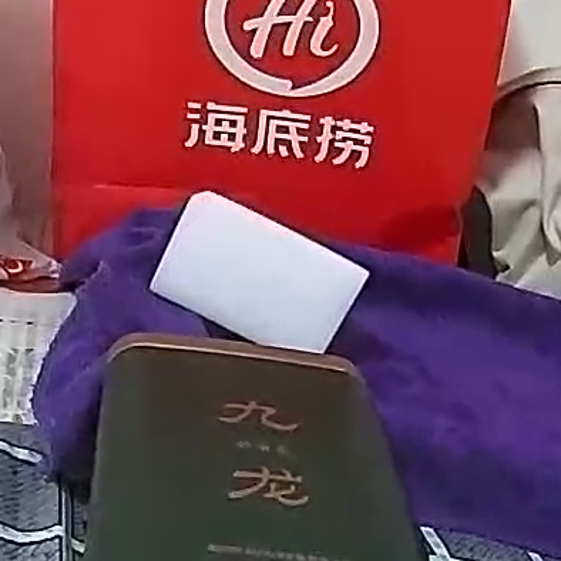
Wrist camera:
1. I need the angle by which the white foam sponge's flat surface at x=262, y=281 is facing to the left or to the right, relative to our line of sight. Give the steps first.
Normal (right, down, forward): x=-0.14, y=0.18, z=-0.97
Result: 9° left
